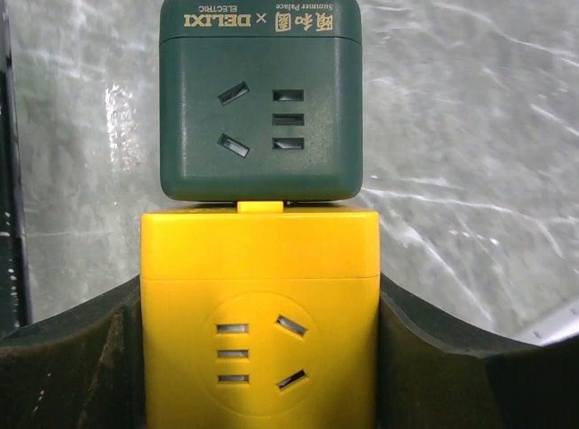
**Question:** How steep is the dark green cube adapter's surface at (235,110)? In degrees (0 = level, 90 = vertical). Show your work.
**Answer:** Normal (right, down, forward): x=0.03, y=0.01, z=-1.00
Up: x=0.04, y=-0.06, z=-1.00
Result: 4 deg

